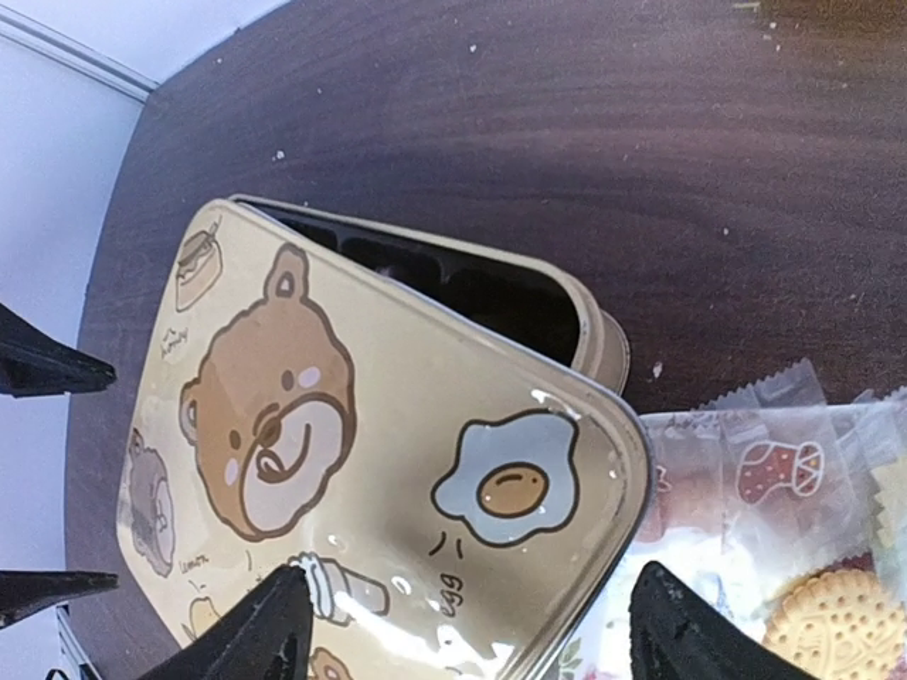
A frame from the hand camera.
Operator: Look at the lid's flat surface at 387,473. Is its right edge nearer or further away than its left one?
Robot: Nearer.
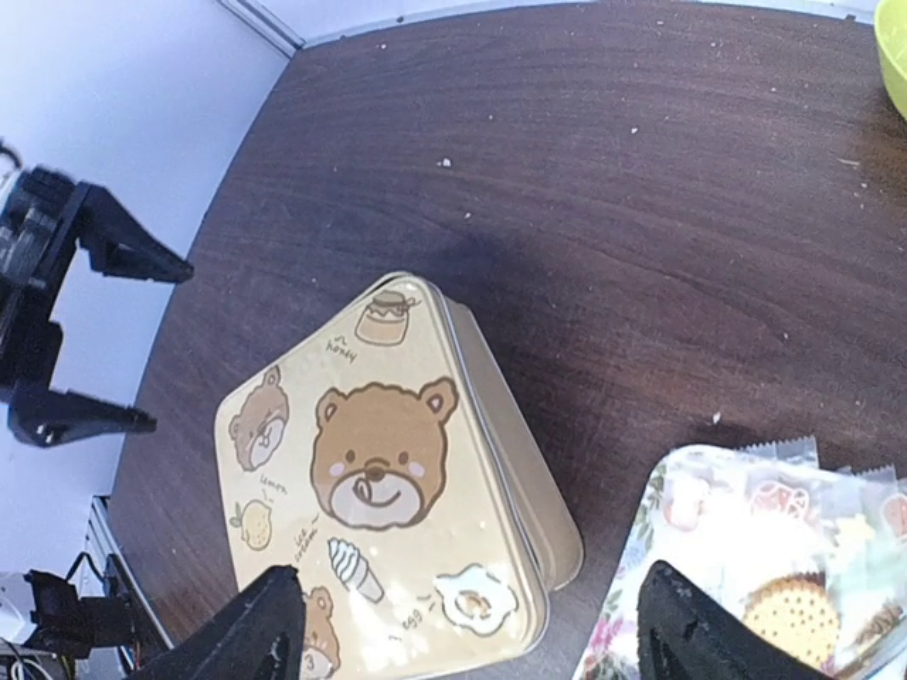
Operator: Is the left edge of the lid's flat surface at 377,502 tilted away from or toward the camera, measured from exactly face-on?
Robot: Away.
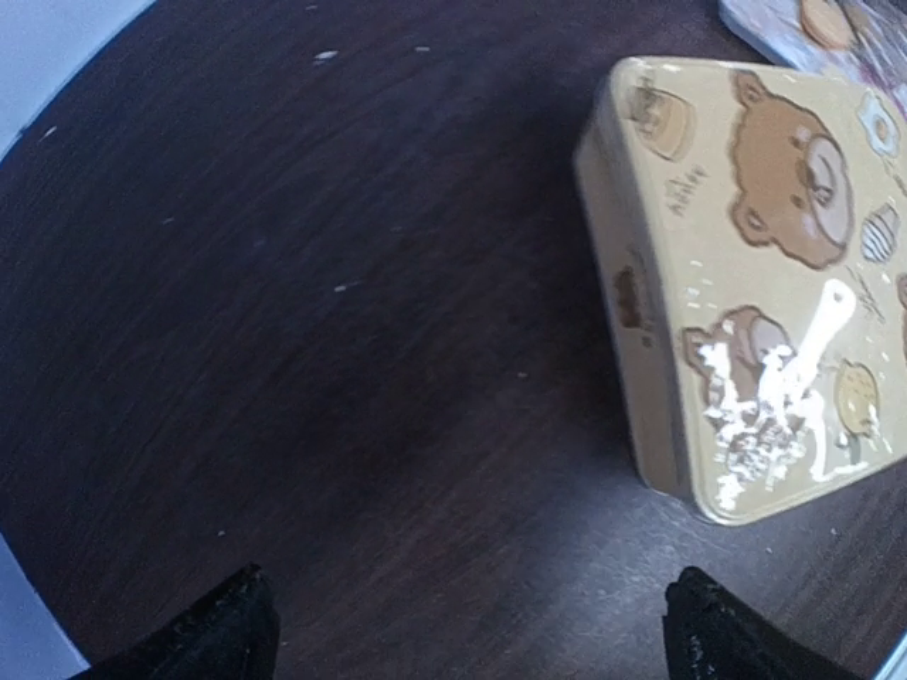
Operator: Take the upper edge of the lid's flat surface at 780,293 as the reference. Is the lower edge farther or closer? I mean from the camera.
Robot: Closer.
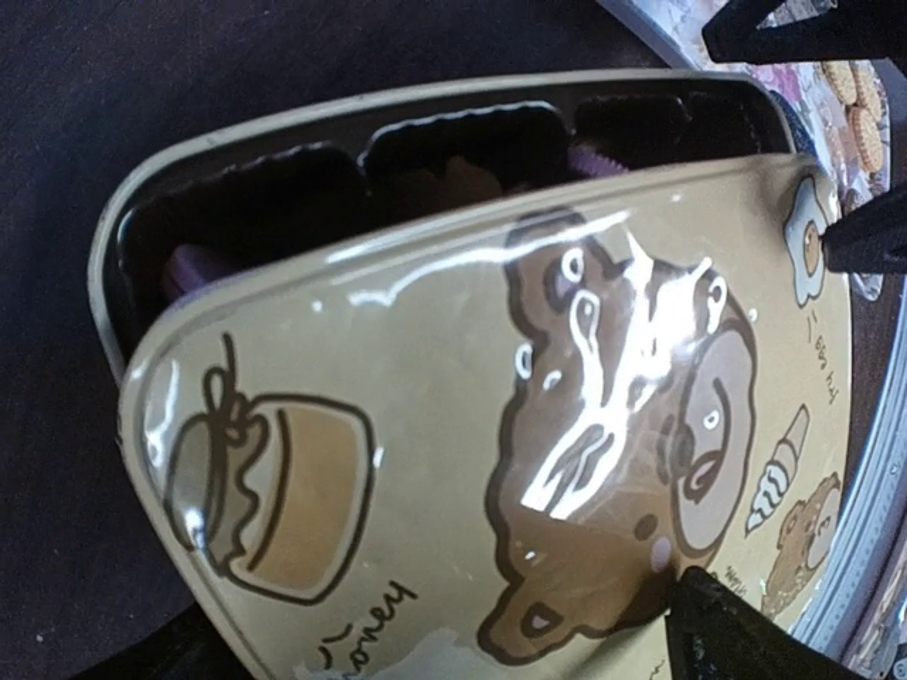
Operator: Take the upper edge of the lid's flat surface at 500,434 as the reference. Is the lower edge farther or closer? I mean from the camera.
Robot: Farther.
